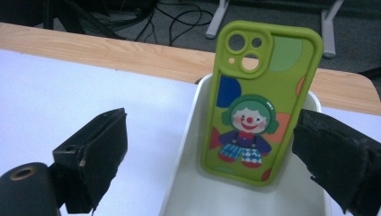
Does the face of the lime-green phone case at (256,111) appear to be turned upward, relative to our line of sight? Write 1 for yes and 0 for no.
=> 0
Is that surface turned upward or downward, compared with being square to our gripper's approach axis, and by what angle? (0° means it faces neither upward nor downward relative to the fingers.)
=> downward by 7 degrees
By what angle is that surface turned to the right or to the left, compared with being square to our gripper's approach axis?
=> to the left by 15 degrees
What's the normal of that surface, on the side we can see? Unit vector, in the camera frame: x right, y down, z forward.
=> x=-0.25, y=0.42, z=-0.88
